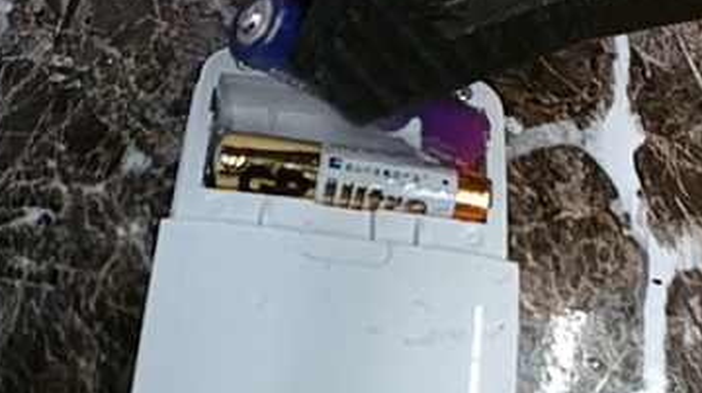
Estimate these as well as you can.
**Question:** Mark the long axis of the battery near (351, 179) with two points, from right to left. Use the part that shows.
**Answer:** (491, 205) and (210, 157)

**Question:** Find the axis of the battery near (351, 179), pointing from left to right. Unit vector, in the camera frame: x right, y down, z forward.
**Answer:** (0.98, 0.17, 0.06)

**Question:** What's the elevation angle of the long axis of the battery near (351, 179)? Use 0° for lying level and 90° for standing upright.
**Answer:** 0 degrees.

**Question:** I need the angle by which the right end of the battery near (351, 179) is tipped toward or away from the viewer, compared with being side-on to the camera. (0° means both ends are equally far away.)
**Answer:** Away by 3 degrees.

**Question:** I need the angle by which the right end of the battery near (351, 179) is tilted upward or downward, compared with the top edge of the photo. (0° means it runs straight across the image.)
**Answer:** Down by 10 degrees.

